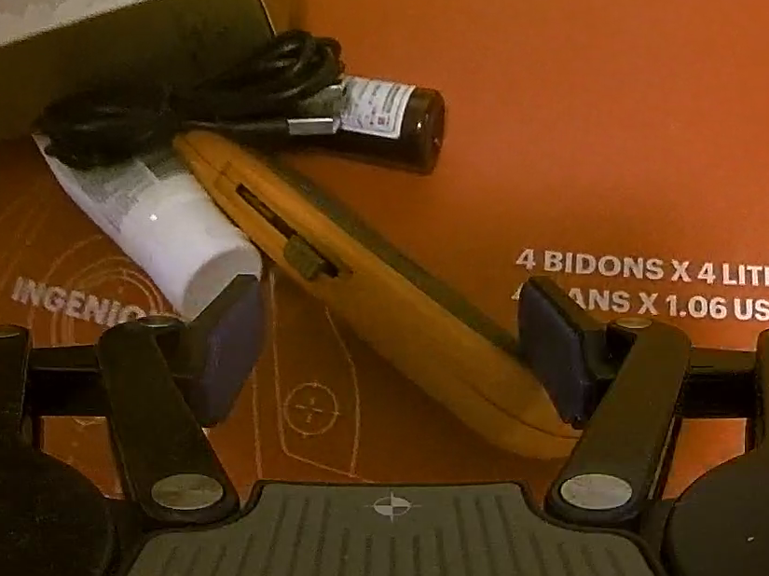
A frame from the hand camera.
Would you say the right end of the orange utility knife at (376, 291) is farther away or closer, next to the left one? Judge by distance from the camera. closer
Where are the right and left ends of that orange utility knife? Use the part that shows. (571, 449) and (188, 123)
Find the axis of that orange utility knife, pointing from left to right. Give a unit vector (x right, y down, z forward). (0.70, 0.60, -0.38)
